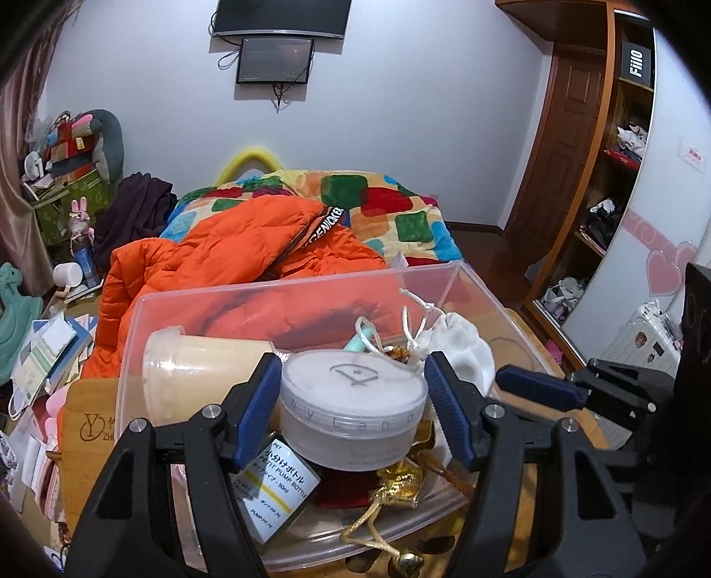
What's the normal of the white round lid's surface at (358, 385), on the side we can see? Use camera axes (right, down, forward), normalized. x=0.10, y=-0.94, z=-0.31
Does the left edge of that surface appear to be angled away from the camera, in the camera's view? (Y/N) N
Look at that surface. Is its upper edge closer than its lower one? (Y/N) N
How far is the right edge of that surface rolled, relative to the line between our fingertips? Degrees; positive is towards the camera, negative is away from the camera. -5
